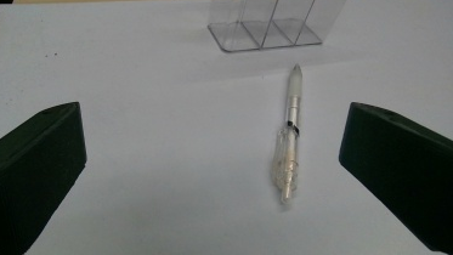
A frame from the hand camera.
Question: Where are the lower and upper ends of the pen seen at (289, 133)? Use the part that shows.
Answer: (280, 202) and (297, 64)

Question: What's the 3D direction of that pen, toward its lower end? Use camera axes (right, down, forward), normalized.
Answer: [-0.24, 0.75, -0.62]

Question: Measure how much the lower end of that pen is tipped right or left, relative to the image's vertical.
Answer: 7° left

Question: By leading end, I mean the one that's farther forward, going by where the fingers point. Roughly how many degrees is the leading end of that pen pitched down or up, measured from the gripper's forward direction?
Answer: 31° up

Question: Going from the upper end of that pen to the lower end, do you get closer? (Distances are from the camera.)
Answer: yes

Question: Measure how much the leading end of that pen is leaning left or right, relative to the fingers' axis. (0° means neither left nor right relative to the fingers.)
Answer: 21° right

